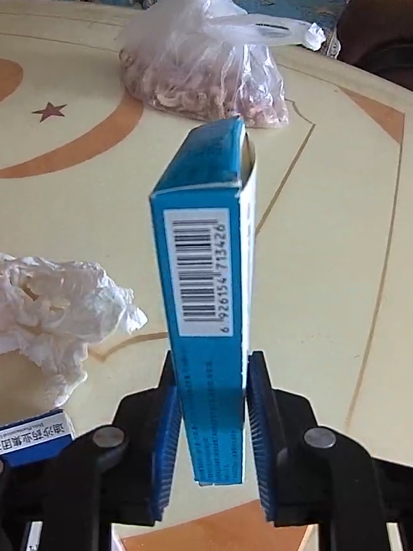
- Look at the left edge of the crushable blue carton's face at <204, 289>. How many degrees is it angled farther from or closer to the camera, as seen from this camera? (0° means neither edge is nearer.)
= Farther from the camera by 6 deg
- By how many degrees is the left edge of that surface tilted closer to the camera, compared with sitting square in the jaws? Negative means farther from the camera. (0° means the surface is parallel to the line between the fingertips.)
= -4
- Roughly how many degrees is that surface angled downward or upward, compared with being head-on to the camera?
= Downward by 35 deg
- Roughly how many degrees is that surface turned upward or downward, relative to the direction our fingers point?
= Downward by 17 deg
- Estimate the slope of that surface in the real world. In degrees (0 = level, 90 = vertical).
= 70 deg
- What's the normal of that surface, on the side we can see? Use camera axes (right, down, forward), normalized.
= (-0.08, 0.55, -0.83)
